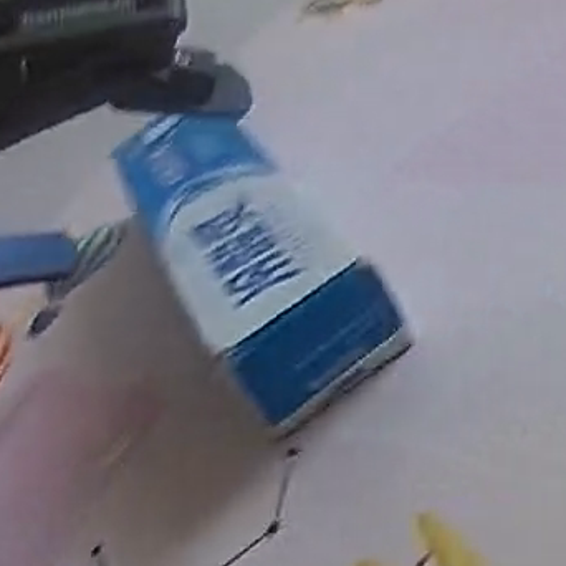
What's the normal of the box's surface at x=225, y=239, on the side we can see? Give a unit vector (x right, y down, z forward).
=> [-0.35, -0.77, -0.53]
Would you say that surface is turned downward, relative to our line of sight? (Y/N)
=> N
